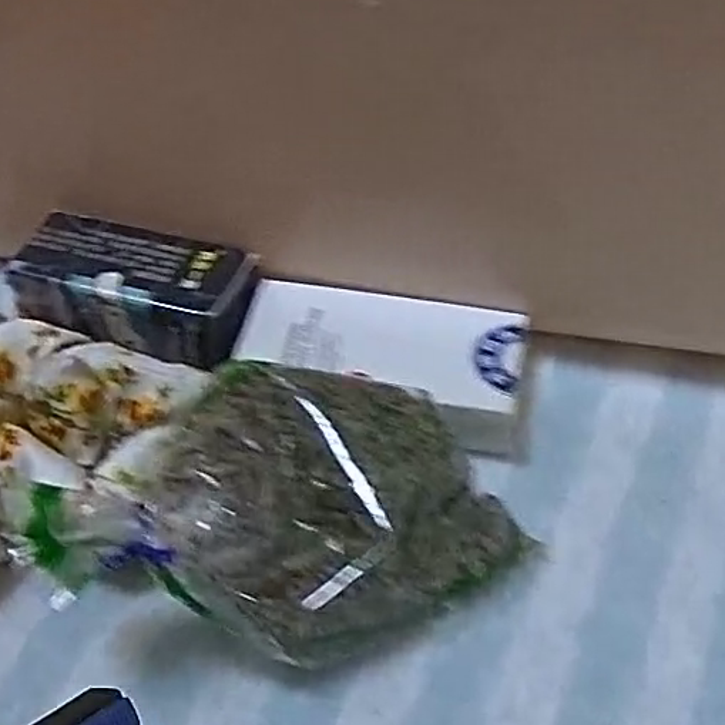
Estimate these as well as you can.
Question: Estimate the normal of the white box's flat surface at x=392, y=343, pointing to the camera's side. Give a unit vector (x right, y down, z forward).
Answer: x=-0.02, y=-0.68, z=-0.73

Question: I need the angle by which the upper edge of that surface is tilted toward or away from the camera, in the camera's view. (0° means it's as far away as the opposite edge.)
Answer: Away from the camera by 44°.

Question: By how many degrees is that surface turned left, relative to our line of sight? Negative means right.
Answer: 0

